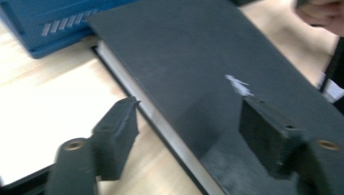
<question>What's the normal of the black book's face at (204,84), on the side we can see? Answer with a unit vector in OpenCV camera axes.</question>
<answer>[0.30, -0.41, -0.86]</answer>
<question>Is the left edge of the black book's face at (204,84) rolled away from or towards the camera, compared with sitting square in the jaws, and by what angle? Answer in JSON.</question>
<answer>{"direction": "towards", "degrees": 18}</answer>
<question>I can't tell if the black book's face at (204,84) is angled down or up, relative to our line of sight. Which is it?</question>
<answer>Up</answer>
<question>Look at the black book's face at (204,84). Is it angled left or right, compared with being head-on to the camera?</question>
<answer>Right</answer>
